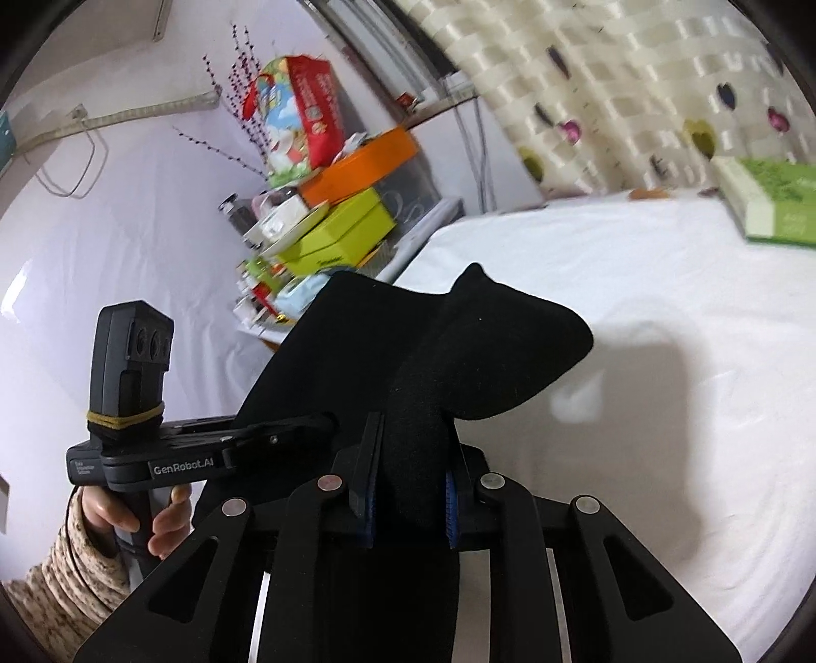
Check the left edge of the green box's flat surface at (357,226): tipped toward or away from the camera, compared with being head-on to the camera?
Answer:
Toward the camera
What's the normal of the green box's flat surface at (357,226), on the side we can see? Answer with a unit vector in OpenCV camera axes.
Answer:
(0.67, 0.03, -0.74)
